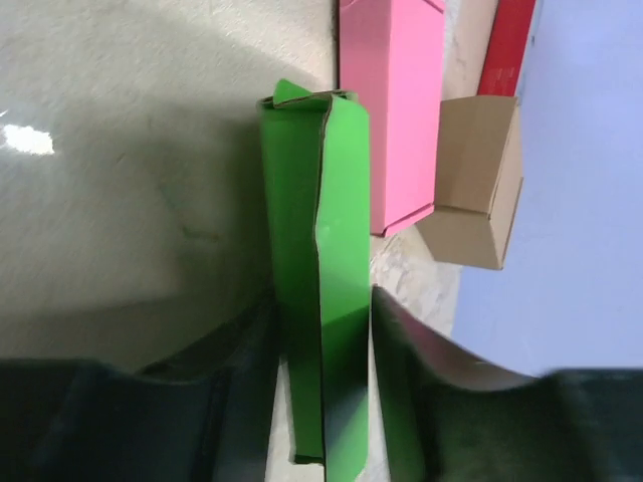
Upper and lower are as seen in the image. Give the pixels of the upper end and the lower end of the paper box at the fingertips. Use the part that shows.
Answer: (x=313, y=78) and (x=334, y=481)
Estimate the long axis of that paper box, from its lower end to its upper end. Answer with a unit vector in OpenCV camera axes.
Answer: [-0.05, -0.98, -0.16]
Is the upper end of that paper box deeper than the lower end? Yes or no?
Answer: No.
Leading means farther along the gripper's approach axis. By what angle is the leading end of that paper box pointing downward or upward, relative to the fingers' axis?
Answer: Upward by 50°.
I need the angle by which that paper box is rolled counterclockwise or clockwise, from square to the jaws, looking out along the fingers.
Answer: Counterclockwise by 4°.
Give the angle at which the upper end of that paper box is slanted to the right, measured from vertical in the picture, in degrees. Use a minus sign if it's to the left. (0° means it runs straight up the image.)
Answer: -3
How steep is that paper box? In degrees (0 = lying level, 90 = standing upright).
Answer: 5°.
